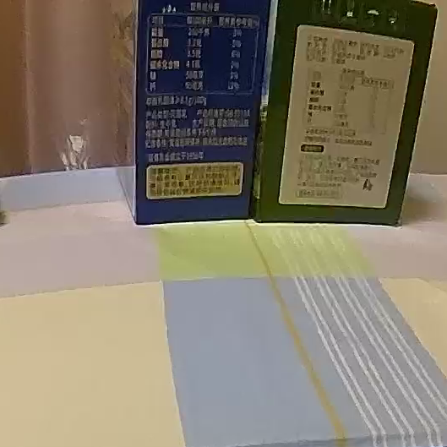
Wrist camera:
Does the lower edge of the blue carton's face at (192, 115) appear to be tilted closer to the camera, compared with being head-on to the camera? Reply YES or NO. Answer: NO
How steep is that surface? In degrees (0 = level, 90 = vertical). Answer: 89 degrees
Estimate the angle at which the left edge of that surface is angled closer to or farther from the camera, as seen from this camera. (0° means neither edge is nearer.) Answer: closer to the camera by 11 degrees
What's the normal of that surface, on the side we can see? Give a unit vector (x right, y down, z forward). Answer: x=0.23, y=0.35, z=-0.91
